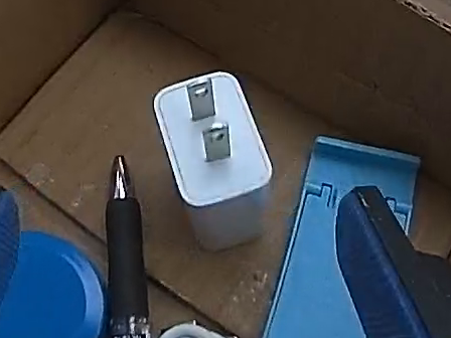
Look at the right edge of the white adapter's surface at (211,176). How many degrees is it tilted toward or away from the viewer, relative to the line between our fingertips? 7° toward
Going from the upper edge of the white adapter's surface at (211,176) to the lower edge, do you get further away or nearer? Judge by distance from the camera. Nearer
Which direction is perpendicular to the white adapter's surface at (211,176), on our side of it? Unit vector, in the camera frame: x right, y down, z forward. (-0.05, -0.35, -0.94)
